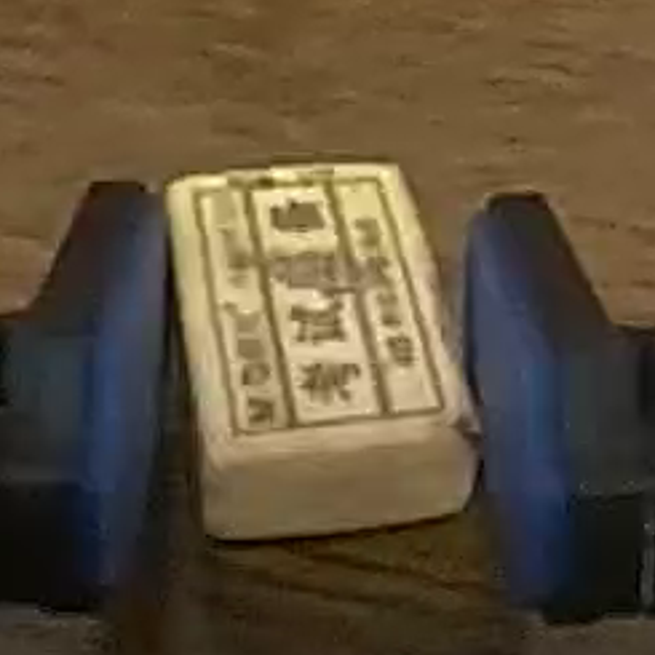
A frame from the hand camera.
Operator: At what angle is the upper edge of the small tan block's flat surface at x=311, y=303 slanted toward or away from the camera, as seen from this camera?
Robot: away by 44°
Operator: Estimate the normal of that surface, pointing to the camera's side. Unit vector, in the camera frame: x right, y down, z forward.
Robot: (-0.04, -0.69, -0.73)
